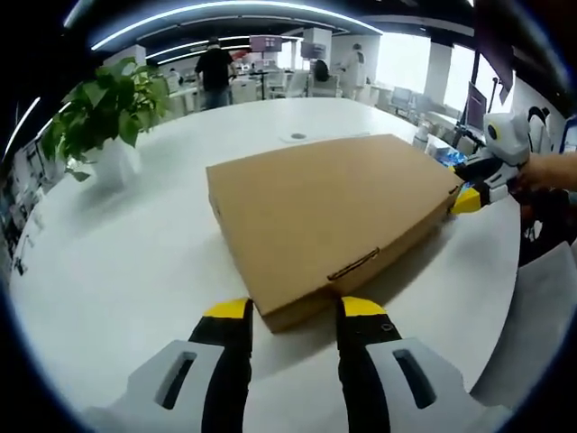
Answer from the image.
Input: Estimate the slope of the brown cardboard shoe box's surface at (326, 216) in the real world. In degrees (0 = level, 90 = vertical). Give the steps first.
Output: Normal (right, down, forward): x=0.01, y=-0.69, z=-0.72
Up: x=0.00, y=-0.71, z=-0.71
Result: 1 degree
